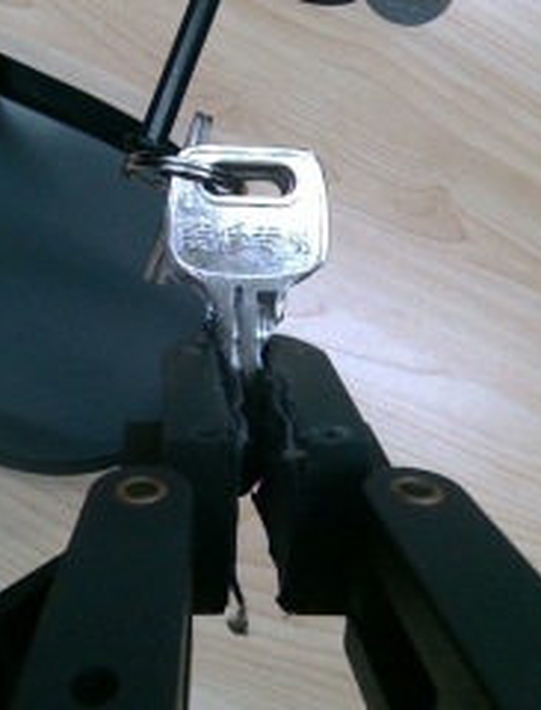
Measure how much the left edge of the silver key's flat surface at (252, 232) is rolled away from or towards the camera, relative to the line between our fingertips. 0°.
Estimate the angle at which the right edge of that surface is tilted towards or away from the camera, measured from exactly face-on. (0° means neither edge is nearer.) Away from the camera by 6°.
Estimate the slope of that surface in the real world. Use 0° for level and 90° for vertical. 7°.
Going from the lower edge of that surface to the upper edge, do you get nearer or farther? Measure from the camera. Farther.
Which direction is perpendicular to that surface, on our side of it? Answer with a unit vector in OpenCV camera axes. (0.14, -0.12, -0.98)
